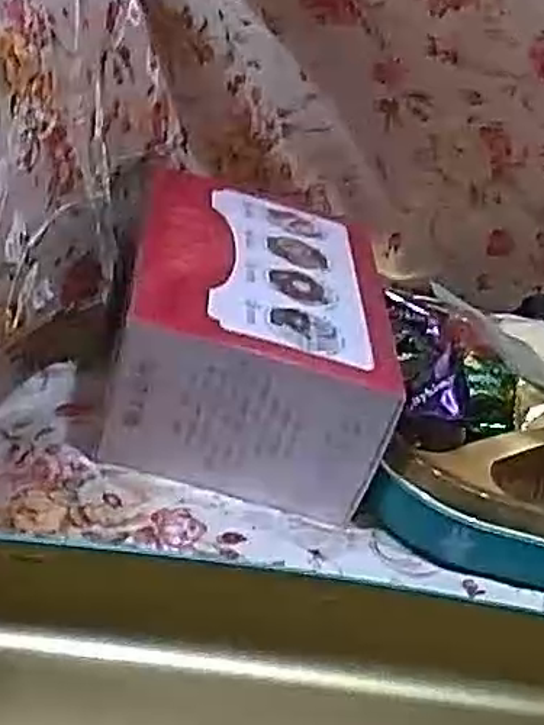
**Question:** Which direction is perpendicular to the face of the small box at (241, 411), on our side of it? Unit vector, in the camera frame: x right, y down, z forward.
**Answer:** (0.02, 0.48, -0.88)

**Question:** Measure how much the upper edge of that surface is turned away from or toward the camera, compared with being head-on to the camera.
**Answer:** toward by 31°

